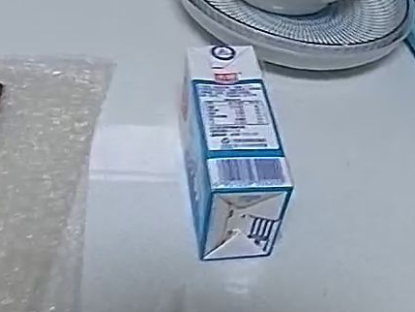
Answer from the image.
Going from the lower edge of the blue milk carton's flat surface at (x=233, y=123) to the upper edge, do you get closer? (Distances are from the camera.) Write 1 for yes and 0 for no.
0

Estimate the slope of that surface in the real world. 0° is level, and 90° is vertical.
1 deg.

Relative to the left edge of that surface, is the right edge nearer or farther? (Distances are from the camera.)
Farther.

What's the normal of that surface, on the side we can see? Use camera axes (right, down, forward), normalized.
(0.11, -0.66, -0.74)

